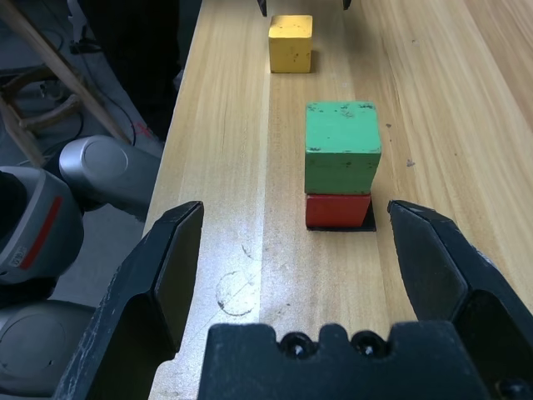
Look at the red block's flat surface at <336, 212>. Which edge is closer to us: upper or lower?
The upper edge.
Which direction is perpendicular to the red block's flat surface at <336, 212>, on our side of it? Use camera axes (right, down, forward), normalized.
[-0.06, 0.83, -0.56]
